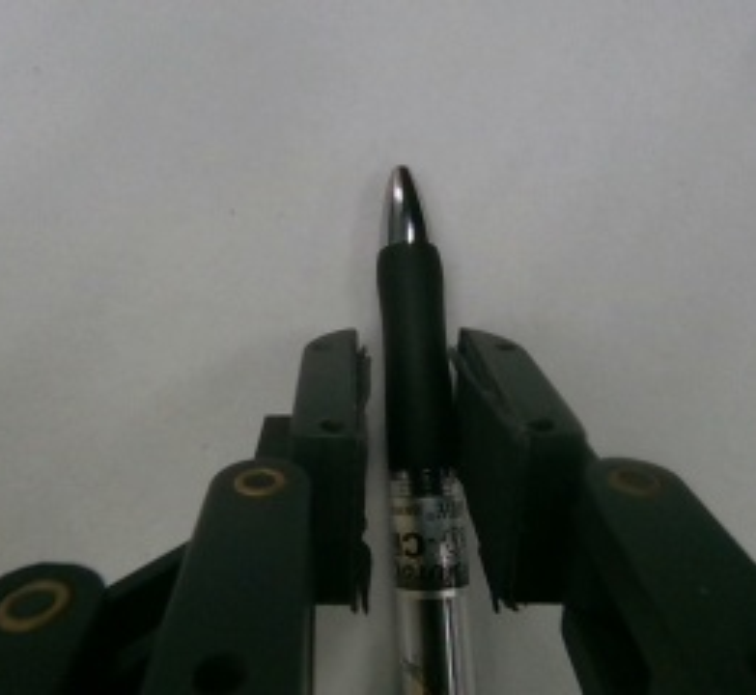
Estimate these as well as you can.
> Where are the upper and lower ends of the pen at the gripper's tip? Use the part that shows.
(403, 168) and (438, 693)
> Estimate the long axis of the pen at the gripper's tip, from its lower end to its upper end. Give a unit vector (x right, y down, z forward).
(-0.05, -0.97, 0.23)
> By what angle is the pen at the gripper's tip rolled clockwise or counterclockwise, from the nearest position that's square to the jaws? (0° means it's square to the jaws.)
3 deg CCW
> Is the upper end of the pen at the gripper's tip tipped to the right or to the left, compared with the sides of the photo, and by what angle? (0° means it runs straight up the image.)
4 deg left
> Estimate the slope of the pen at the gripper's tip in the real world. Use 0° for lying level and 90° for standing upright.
1 deg
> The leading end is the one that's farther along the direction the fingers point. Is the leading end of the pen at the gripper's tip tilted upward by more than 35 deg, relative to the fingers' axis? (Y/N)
Y
